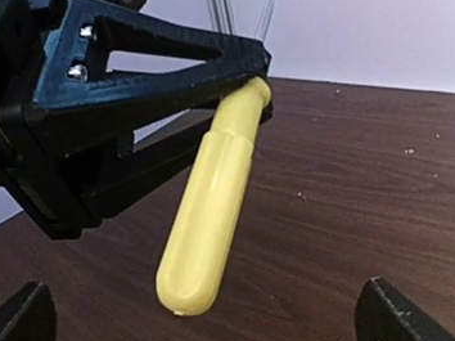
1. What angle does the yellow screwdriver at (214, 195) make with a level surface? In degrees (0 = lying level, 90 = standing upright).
27°
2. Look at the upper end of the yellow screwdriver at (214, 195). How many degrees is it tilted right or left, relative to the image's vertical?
17° right
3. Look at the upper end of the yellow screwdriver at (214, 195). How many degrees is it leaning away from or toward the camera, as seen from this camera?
26° away from the camera
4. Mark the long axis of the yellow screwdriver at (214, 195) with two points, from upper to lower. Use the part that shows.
(249, 75) and (177, 314)
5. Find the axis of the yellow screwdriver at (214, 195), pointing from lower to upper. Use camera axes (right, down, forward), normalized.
x=0.24, y=-0.86, z=0.46
